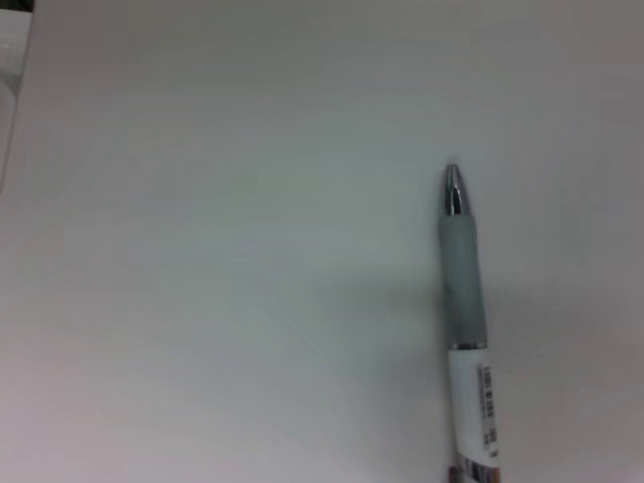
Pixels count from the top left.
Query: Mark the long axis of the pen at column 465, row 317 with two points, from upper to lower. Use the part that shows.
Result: column 453, row 164 and column 479, row 482
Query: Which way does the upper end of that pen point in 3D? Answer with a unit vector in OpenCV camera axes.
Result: x=-0.02, y=-0.97, z=0.25
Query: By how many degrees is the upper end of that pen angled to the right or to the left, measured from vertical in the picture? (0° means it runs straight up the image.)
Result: to the left by 5 deg
